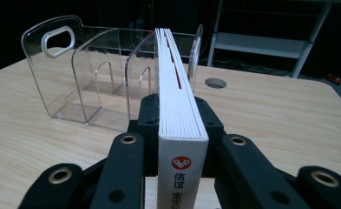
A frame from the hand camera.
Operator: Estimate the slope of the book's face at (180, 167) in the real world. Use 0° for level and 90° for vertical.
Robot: 83°
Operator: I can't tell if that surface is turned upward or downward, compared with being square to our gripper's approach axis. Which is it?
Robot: downward
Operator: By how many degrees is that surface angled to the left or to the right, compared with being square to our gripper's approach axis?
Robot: to the left by 1°
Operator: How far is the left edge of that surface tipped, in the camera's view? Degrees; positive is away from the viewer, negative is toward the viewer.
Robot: -7
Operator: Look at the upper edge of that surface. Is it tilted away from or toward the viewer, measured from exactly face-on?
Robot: toward the viewer
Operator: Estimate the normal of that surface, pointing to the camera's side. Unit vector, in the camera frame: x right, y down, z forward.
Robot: [0.05, 0.49, -0.87]
